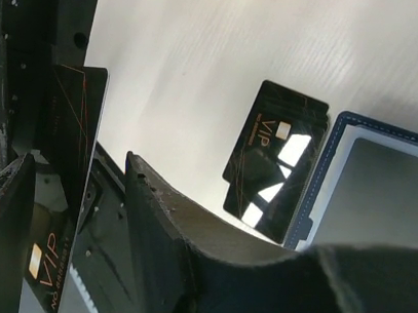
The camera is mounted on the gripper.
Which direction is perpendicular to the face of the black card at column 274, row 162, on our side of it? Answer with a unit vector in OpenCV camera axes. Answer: x=-0.66, y=-0.06, z=-0.75
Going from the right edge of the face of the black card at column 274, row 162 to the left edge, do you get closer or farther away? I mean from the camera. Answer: Farther away.
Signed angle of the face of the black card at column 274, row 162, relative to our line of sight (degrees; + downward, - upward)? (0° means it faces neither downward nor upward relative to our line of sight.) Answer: -4
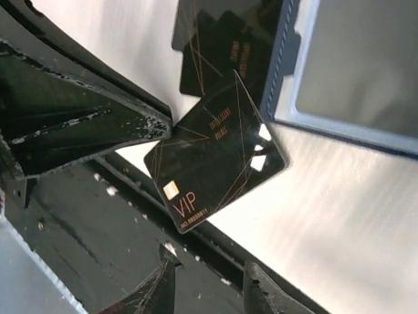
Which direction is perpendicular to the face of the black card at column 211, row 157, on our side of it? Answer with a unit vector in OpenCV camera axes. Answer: x=-0.62, y=0.09, z=-0.78
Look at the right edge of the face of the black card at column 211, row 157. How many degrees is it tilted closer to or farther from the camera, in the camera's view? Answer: Closer to the camera by 38°.
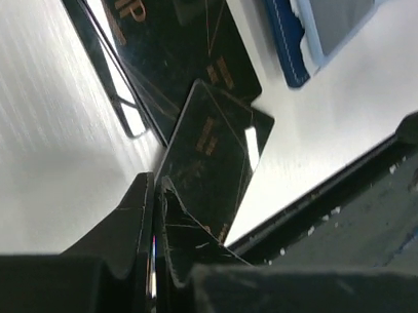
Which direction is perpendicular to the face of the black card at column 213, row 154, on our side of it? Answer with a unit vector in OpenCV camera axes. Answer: x=0.60, y=0.26, z=-0.76
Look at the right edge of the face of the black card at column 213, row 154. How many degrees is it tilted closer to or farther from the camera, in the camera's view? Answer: Farther from the camera by 39°.
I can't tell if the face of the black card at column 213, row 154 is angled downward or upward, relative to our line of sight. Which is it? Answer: Downward.
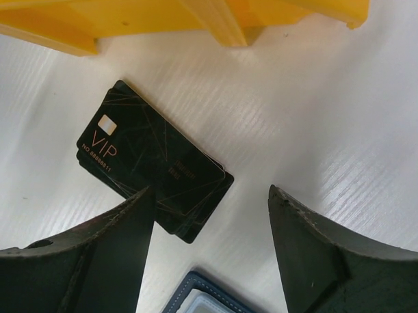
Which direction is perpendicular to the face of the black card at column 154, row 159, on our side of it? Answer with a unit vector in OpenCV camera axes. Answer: x=-0.24, y=0.16, z=-0.96
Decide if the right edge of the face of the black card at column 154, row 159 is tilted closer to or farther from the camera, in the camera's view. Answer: Closer to the camera.
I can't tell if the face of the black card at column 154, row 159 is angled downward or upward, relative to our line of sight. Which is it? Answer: Downward.
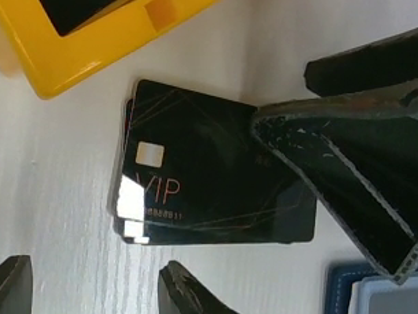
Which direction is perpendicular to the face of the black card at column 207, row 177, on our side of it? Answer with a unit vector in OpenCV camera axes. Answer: x=0.50, y=0.04, z=-0.86
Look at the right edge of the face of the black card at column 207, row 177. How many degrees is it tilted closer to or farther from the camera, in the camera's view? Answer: Farther from the camera by 30°.
